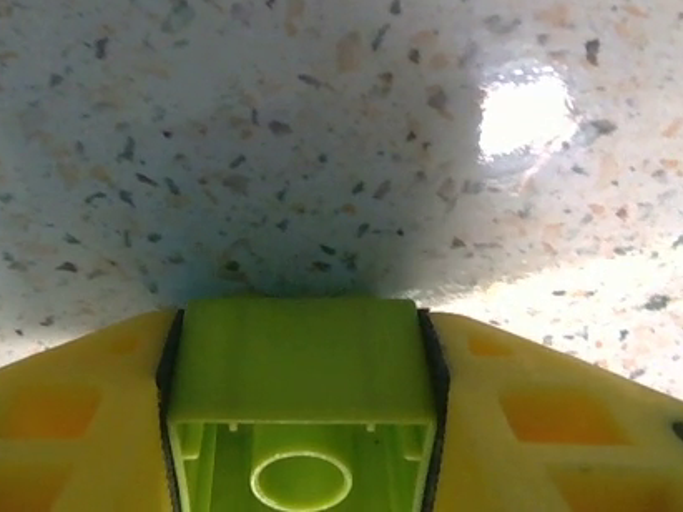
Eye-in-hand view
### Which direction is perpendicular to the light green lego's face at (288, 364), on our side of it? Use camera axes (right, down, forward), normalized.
[0.06, -0.72, -0.69]

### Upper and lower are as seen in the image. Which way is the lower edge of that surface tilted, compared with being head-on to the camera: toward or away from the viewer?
Toward.

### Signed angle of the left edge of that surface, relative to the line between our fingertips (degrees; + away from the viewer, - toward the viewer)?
-2

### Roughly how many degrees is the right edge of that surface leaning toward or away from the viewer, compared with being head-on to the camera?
Away by 1 degree.

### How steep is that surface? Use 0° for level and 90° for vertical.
86 degrees.

